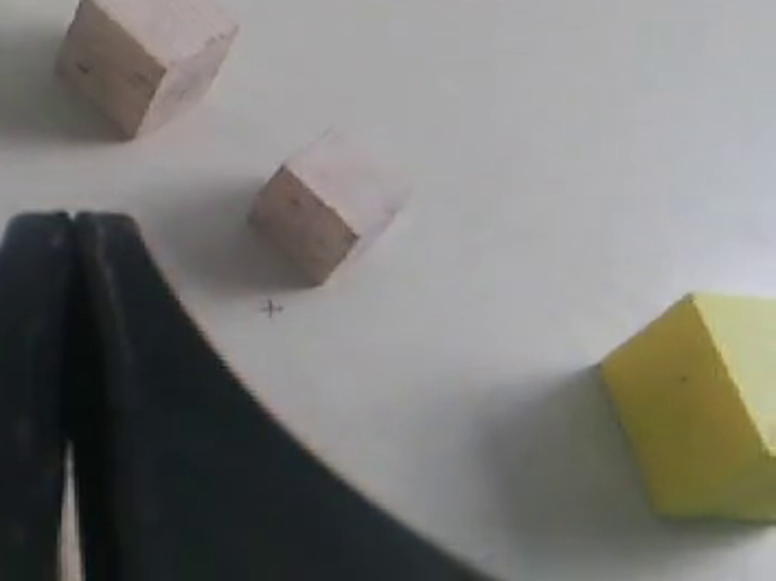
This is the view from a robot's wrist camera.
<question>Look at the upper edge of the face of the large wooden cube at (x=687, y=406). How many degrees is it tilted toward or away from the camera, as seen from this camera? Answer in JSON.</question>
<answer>{"direction": "away", "degrees": 1}</answer>
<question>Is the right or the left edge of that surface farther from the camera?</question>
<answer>the left edge</answer>
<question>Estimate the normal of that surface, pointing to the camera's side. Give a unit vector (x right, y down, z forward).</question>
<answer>(-0.85, -0.07, -0.51)</answer>
